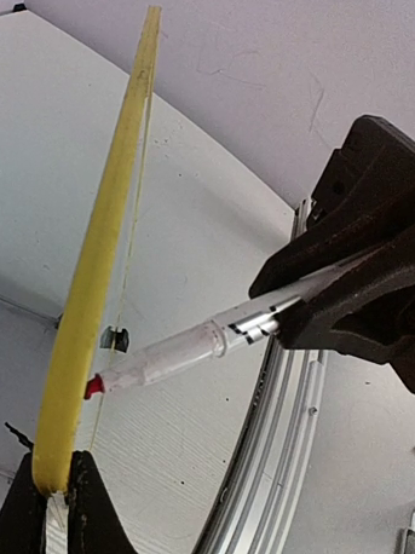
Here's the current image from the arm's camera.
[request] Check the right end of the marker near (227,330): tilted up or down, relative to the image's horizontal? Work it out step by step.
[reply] Ends: right (365,254); left (84,395)
Result: up
